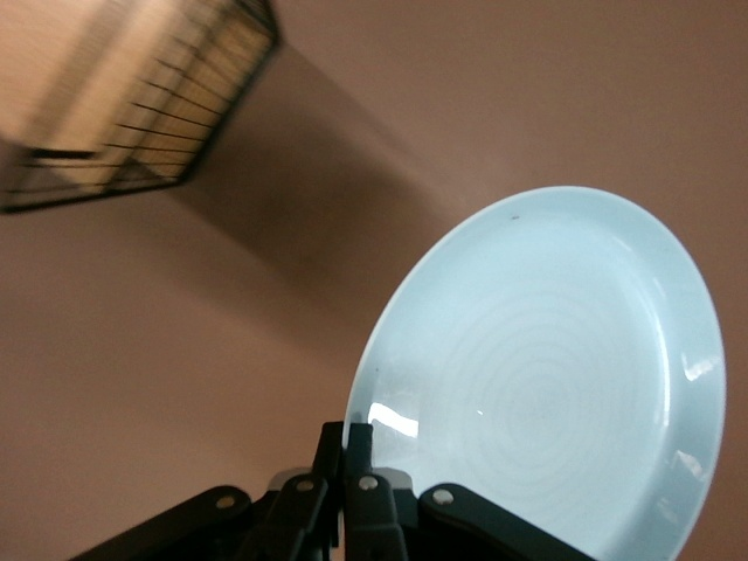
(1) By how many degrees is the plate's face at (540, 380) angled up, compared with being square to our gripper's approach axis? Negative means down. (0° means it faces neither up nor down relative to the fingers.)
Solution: -1
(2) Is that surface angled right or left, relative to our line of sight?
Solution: Right.
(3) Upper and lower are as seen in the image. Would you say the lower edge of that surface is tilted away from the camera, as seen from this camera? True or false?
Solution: True.
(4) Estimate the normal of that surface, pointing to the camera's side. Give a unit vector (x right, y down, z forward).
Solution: (0.28, 0.12, -0.95)
